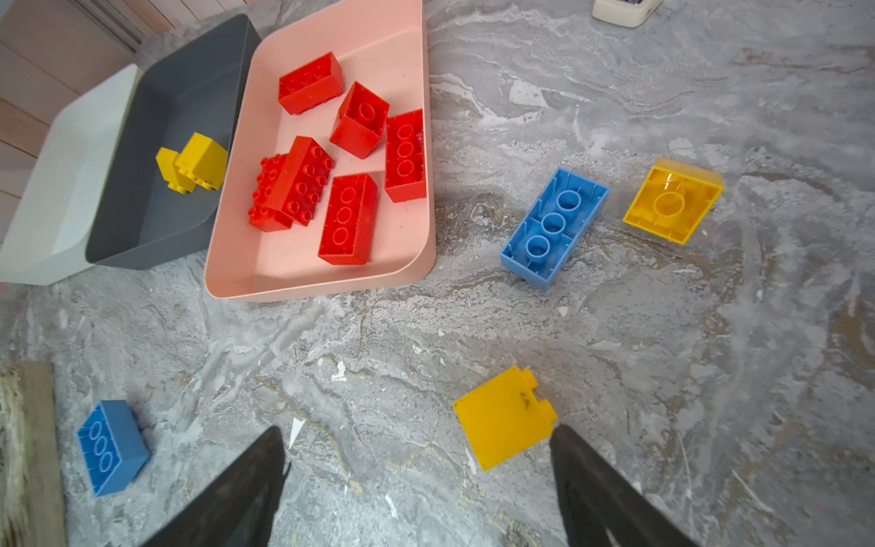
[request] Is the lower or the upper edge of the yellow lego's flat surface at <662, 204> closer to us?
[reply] Upper
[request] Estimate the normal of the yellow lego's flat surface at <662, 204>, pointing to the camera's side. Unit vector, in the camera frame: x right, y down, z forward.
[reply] (-0.60, 0.30, -0.74)
